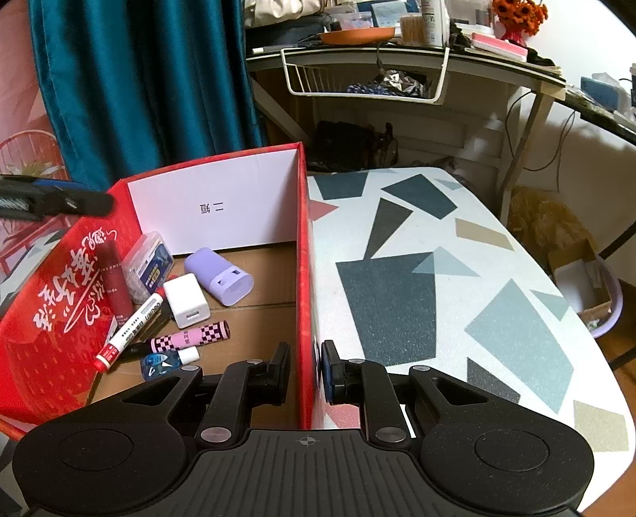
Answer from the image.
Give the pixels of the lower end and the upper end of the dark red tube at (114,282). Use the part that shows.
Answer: (126,324) and (105,239)
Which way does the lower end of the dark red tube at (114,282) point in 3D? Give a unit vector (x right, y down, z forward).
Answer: [0.18, 0.98, 0.12]
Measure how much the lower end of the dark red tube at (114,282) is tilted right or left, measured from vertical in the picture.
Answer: right by 14°
